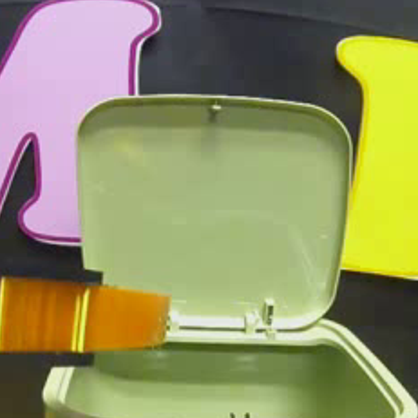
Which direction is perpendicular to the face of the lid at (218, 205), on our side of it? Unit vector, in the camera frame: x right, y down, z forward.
(0.07, 0.23, -0.97)

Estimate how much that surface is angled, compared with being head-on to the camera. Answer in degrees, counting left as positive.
-5

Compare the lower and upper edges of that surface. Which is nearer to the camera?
the upper edge

